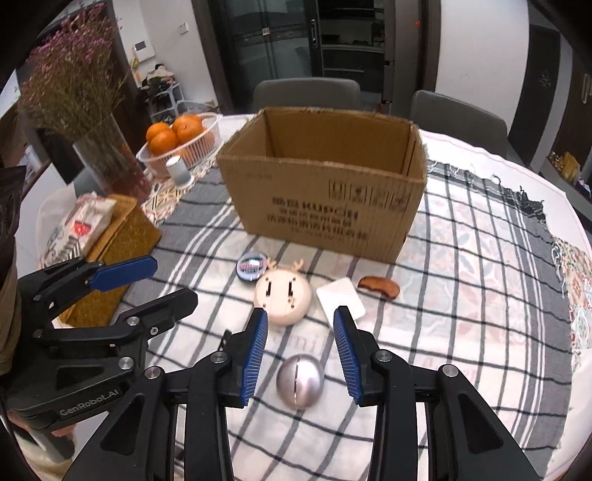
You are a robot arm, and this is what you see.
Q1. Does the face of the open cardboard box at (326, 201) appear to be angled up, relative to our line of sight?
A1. no

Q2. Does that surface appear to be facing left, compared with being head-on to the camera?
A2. yes

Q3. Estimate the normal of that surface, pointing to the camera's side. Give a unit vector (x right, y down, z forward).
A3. (-0.33, 0.79, -0.51)

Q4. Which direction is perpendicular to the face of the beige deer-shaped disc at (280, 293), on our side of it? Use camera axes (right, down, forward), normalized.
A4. (-0.14, -0.51, -0.85)

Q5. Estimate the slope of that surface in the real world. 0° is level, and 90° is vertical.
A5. 6 deg

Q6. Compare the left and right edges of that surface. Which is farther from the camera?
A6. left

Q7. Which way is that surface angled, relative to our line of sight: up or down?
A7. up

